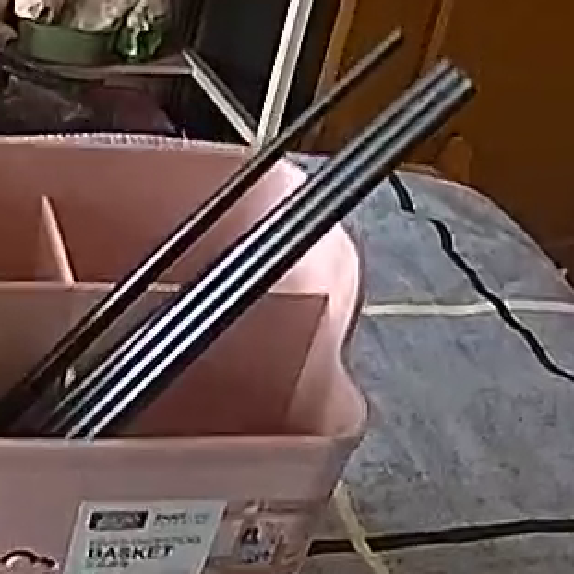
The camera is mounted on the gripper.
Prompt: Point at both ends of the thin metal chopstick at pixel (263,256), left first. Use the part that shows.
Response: (64,443) and (464,74)

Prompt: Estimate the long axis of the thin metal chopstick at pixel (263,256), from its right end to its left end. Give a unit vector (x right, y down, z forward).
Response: x=-0.71, y=0.64, z=0.28

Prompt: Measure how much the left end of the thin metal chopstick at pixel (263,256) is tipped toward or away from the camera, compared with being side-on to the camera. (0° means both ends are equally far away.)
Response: 17° away from the camera

